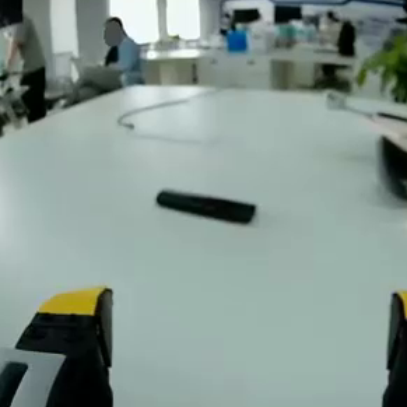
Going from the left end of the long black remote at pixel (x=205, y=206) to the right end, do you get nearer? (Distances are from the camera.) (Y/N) Y
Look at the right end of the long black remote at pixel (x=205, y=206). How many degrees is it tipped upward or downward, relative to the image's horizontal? 10 degrees down
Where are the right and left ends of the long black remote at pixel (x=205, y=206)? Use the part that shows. (x=254, y=214) and (x=157, y=196)
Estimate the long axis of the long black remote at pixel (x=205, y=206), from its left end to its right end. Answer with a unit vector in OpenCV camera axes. x=0.91, y=0.16, z=-0.38
